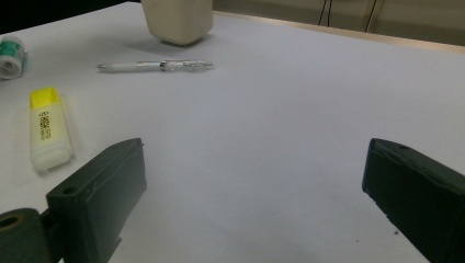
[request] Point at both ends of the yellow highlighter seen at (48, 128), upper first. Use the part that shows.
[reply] (44, 86) and (52, 169)
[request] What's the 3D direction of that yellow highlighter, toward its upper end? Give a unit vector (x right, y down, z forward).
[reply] (-0.55, -0.54, 0.64)
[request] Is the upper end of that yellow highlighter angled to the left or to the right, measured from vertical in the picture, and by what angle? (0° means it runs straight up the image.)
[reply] 5 degrees left
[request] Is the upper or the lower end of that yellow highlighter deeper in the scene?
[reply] upper
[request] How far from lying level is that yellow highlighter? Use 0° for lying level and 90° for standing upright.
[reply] 0 degrees
